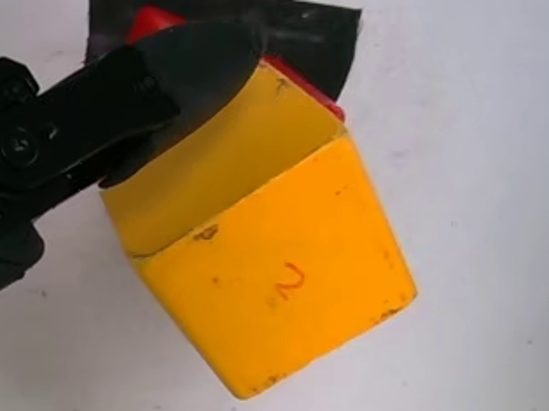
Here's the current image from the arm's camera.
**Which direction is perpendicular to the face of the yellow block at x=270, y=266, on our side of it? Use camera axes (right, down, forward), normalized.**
x=0.39, y=0.46, z=-0.80

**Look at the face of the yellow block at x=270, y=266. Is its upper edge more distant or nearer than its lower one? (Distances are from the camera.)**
Nearer

